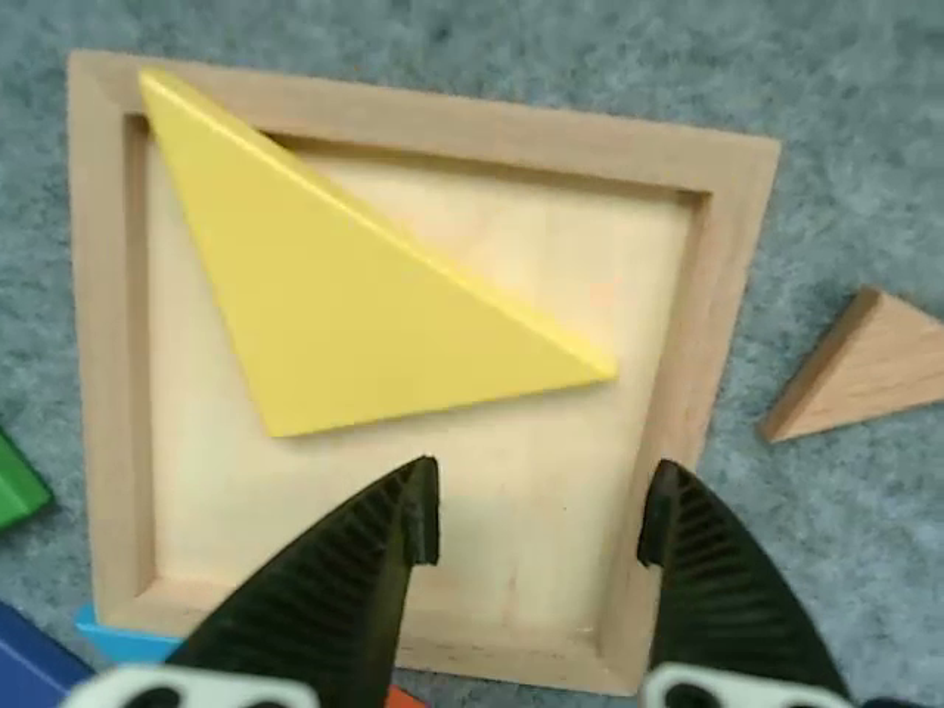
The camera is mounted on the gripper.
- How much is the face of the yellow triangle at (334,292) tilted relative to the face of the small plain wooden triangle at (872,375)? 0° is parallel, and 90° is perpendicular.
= 2 deg
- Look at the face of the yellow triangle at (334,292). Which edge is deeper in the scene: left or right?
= left
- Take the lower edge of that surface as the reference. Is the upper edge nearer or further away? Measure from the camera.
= nearer
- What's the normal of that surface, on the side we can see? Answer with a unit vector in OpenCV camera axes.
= (-0.09, 0.32, -0.94)
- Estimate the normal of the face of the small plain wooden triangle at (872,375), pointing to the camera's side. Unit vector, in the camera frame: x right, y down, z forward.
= (-0.10, 0.35, -0.93)
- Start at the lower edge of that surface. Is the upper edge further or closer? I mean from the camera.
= closer
